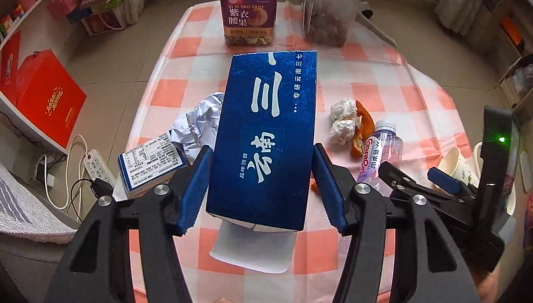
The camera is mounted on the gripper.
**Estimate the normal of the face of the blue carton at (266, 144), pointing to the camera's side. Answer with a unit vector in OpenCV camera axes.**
x=-0.18, y=-0.09, z=-0.98

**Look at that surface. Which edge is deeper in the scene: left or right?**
The left edge

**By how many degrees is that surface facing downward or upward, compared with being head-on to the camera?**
Upward by 7 degrees

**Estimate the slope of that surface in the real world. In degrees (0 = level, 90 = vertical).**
19 degrees

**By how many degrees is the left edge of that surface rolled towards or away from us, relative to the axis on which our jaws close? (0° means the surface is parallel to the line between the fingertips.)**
Away from us by 12 degrees

